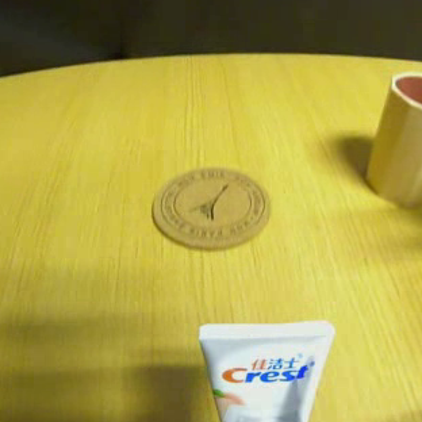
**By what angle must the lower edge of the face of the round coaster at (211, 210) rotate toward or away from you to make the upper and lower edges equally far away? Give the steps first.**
Normal (right, down, forward): x=-0.01, y=-0.70, z=-0.71
Result: Turn it 45 degrees away from me.

